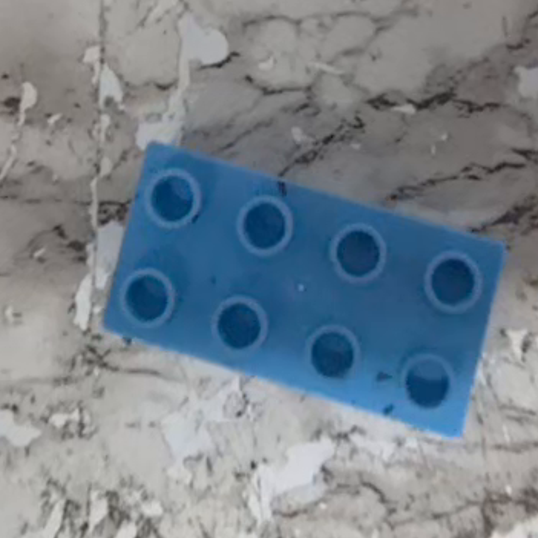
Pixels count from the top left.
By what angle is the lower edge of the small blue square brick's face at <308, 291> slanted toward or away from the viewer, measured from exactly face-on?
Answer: Away by 6°
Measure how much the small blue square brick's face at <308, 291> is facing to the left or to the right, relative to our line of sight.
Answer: Left by 3°
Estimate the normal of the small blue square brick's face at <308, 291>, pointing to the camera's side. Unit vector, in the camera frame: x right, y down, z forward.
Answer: [-0.09, 0.08, -0.99]
